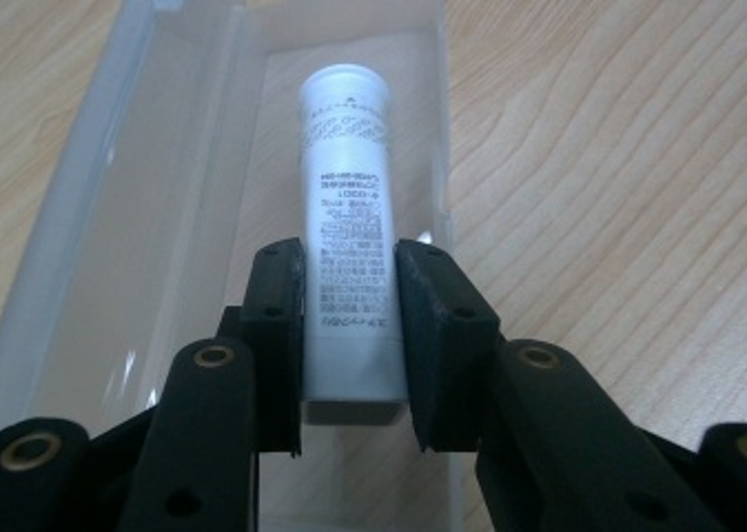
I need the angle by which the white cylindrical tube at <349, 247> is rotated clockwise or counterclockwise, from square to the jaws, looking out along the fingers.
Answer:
0°
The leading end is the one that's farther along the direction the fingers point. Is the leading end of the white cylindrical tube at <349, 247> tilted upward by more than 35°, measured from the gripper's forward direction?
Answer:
yes
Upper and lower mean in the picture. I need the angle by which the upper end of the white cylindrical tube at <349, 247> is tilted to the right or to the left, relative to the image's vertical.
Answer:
2° left
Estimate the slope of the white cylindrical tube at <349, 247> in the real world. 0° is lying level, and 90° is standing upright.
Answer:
4°
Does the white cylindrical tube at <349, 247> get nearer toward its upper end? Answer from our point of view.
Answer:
no
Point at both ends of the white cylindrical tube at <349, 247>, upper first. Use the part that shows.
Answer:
<341, 64> and <356, 424>
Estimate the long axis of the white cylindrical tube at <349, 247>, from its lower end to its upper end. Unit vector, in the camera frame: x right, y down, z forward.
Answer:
(-0.06, -0.92, 0.39)
